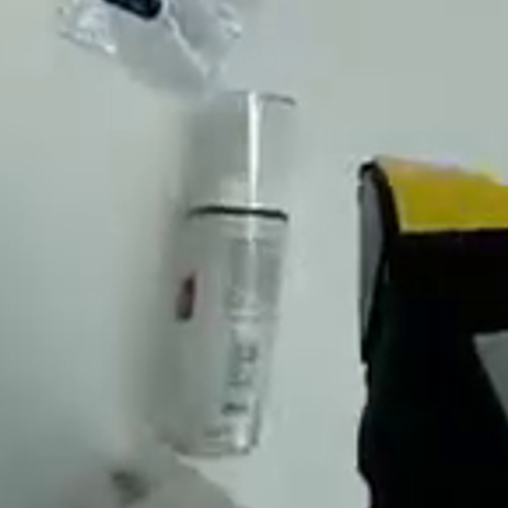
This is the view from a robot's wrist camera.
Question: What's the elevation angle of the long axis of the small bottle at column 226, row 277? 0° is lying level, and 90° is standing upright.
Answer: 3 degrees

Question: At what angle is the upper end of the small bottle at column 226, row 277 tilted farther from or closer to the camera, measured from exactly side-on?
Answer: 3 degrees farther

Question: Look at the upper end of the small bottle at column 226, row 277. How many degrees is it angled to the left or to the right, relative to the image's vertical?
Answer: 4 degrees right

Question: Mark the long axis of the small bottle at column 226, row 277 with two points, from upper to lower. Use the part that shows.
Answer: column 236, row 95 and column 209, row 455

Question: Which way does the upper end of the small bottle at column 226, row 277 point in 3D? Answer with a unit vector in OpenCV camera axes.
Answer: x=0.04, y=-1.00, z=0.08

